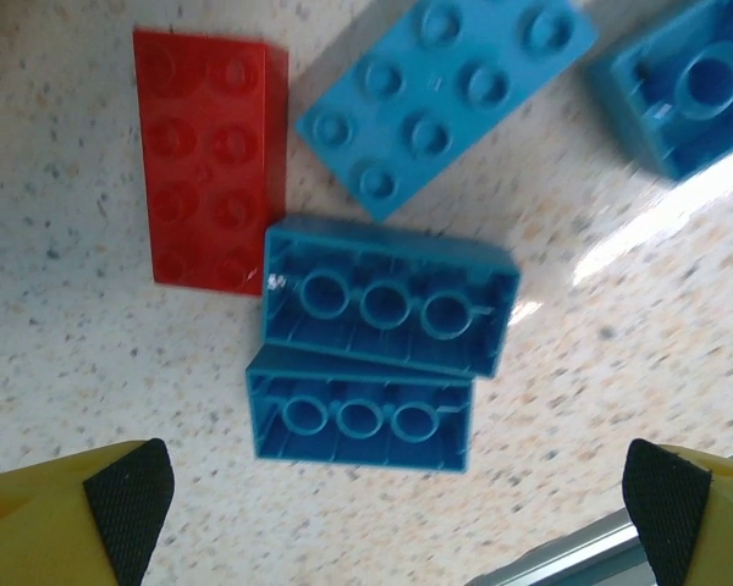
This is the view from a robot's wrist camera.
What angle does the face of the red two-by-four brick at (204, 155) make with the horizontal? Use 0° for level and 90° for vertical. 1°
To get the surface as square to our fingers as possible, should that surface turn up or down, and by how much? turn it down by 6°
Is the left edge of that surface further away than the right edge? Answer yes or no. yes
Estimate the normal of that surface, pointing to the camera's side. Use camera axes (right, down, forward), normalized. [-0.14, 0.36, -0.92]
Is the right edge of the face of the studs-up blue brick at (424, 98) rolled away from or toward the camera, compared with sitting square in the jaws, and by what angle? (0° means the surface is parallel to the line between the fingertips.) toward the camera by 5°
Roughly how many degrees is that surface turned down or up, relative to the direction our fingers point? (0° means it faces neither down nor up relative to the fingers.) up by 6°
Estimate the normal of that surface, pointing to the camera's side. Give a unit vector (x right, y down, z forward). [-0.15, 0.36, -0.92]
